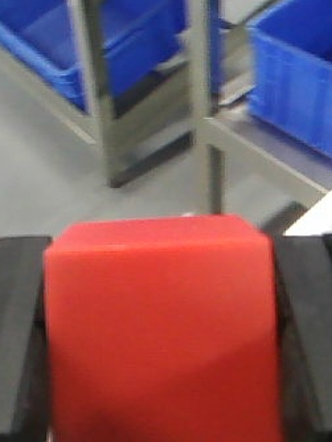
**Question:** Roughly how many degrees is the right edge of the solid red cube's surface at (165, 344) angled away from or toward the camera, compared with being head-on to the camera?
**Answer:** 2° away from the camera

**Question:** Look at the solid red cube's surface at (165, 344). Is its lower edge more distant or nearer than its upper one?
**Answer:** more distant

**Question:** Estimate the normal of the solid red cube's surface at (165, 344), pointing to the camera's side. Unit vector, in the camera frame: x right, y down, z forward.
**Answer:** (0.03, 0.31, -0.95)

